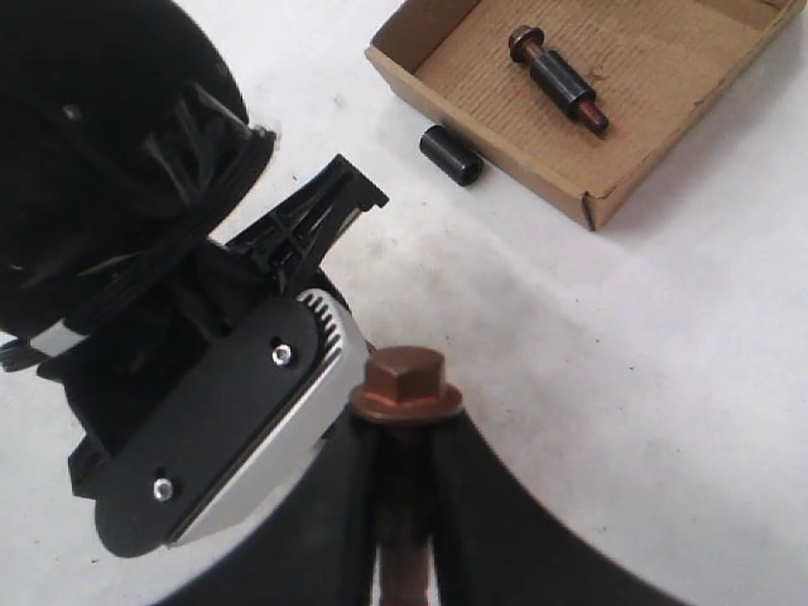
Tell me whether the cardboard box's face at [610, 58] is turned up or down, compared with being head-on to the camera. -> up
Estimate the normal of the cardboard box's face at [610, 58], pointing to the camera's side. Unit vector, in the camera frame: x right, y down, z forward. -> x=-0.35, y=-0.28, z=-0.89
